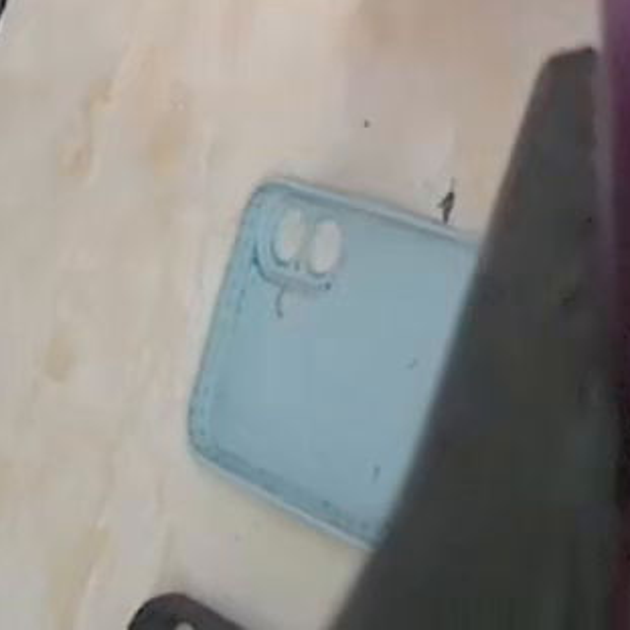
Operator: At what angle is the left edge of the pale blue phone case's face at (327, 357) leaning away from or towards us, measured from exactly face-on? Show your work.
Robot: Normal (right, down, forward): x=-0.71, y=-0.16, z=-0.69
Result: away from us by 45 degrees
